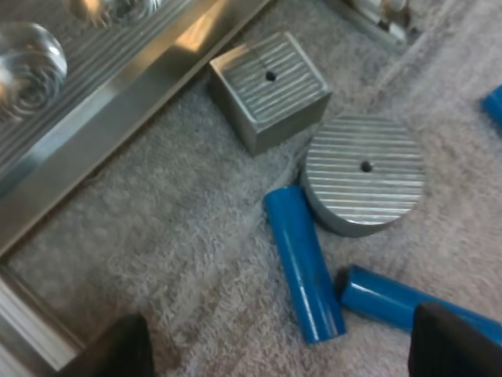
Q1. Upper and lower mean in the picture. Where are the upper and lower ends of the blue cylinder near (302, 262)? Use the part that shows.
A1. (279, 189) and (327, 339)

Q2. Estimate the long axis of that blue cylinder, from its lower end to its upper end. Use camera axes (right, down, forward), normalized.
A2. [-0.27, -0.91, 0.32]

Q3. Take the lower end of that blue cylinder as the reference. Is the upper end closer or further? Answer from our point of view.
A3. Further.

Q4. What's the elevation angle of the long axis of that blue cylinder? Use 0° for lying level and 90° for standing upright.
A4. 1°.

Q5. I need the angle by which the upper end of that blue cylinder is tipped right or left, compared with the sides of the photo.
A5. 18° left.

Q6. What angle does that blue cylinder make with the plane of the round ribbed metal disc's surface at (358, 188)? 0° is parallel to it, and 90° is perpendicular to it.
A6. 1°.

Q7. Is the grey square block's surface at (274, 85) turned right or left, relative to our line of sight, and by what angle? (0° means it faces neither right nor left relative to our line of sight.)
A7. 3° right.

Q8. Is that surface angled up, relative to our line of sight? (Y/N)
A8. Y

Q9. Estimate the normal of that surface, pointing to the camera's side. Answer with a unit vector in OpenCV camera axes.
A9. [0.01, -0.32, -0.95]

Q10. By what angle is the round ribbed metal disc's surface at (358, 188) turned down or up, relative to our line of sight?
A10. 19° up.

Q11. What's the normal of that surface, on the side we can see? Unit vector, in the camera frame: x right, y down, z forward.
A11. [0.00, -0.31, -0.95]

